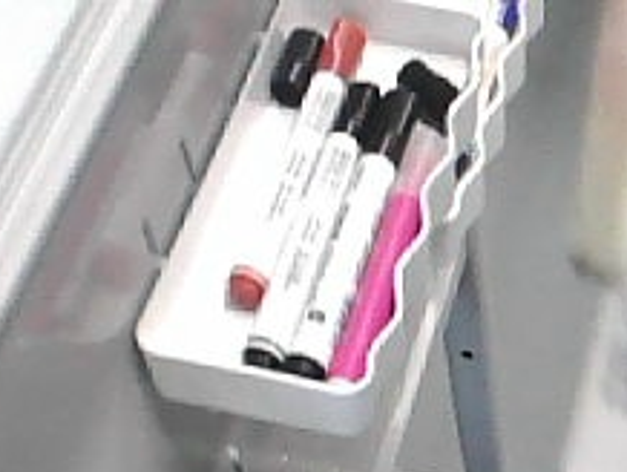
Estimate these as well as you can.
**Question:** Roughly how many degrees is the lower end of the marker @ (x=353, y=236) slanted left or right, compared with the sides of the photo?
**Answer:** Left by 19 deg

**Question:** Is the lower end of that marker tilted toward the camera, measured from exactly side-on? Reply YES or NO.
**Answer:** YES

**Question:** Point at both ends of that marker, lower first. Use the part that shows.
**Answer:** (x=305, y=377) and (x=403, y=88)

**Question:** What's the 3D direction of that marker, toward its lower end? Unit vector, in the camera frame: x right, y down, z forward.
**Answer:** [-0.27, 0.70, -0.65]

